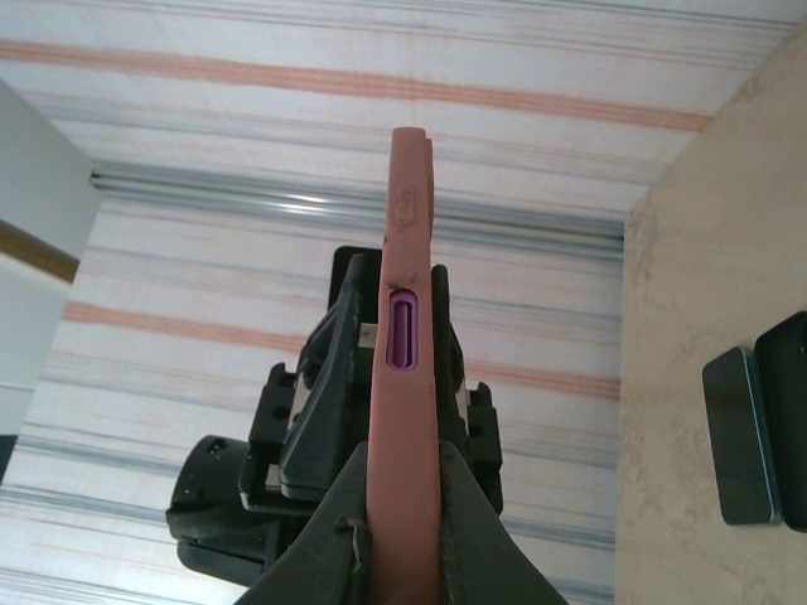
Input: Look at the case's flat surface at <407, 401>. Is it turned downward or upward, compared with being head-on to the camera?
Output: upward
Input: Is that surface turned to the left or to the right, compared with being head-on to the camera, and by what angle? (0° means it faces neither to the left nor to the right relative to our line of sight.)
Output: 3 degrees to the right
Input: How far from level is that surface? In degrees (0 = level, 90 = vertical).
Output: 90 degrees
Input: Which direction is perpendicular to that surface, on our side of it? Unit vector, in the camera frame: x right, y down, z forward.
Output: [0.03, -0.69, -0.72]
